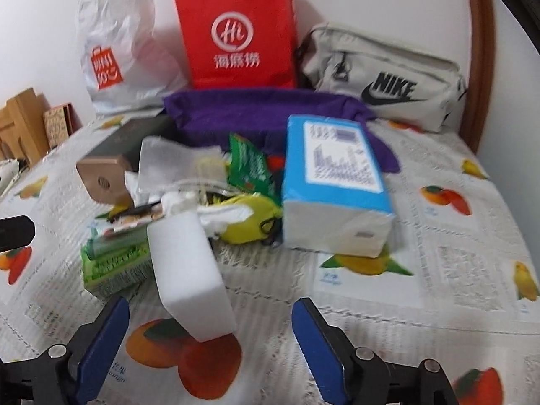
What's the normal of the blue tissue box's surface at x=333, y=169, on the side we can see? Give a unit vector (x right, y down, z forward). [0.02, -0.74, -0.67]
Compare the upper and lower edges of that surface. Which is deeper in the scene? The upper edge
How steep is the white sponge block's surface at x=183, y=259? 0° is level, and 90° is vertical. 9 degrees
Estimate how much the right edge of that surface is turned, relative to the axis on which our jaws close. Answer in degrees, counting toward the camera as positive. 8
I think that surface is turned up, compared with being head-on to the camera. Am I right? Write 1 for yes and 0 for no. 1
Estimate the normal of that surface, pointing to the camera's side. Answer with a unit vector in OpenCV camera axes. [0.04, -0.65, -0.76]
